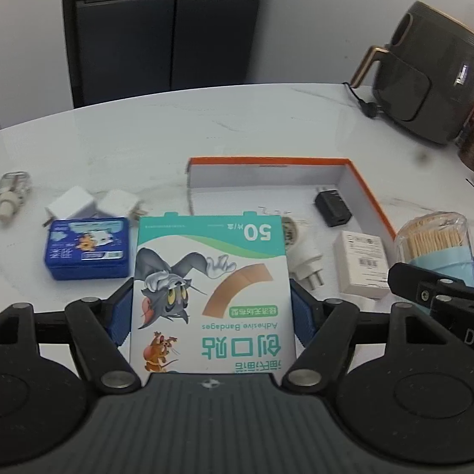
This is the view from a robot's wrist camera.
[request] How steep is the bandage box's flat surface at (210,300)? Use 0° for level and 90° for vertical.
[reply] 13 deg
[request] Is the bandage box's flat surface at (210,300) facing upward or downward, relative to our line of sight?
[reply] upward
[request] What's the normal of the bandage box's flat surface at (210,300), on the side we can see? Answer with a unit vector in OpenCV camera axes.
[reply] [0.08, -0.44, -0.89]
